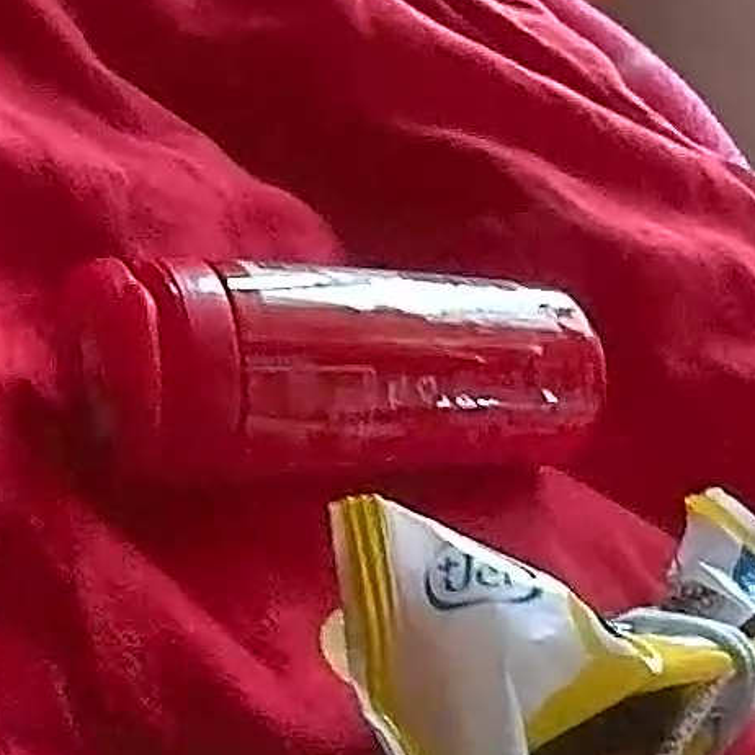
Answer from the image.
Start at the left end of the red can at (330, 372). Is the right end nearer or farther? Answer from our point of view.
farther
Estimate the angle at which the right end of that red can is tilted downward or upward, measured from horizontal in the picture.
downward by 1°
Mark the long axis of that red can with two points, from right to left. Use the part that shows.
(603, 383) and (59, 371)
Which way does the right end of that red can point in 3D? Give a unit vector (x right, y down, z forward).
[0.82, 0.02, 0.57]
